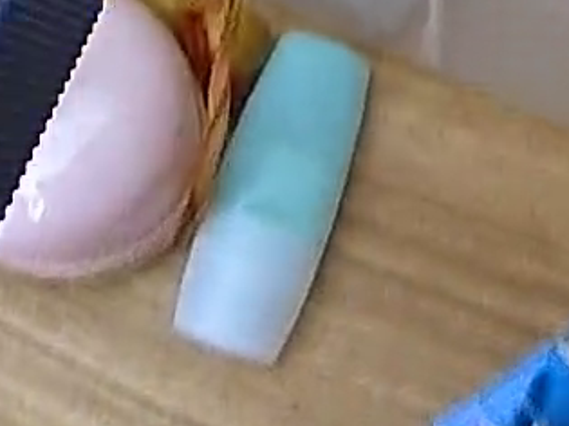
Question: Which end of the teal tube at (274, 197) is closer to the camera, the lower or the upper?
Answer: the lower end

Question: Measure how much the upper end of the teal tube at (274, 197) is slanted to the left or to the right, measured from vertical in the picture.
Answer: to the right by 18 degrees

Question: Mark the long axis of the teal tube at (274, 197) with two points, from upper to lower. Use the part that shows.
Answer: (326, 38) and (222, 354)

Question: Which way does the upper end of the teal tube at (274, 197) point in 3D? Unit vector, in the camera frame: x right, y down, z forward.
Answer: x=0.29, y=-0.92, z=0.27

